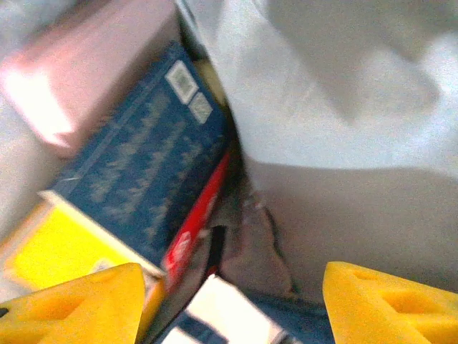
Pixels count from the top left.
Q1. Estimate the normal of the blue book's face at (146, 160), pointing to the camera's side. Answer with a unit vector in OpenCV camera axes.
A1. x=0.82, y=-0.11, z=-0.57

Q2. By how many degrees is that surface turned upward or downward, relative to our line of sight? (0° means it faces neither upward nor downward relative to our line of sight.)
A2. 10° up

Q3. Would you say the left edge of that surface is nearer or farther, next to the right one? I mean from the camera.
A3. nearer

